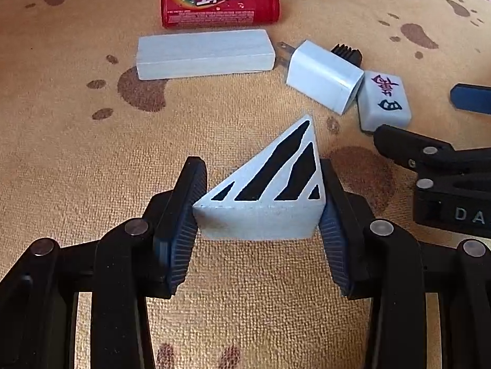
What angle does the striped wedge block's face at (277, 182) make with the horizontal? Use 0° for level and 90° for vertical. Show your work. Normal (right, down, forward): x=-0.01, y=-0.46, z=-0.89
Up: x=0.08, y=-0.47, z=-0.88
Result: 5°.
